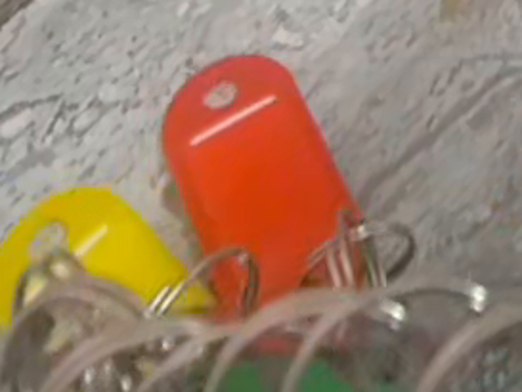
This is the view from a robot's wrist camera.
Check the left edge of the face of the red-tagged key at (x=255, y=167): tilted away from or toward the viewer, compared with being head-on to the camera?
Away
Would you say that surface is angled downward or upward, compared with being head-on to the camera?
Up
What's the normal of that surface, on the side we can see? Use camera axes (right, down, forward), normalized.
(-0.13, -0.51, -0.85)
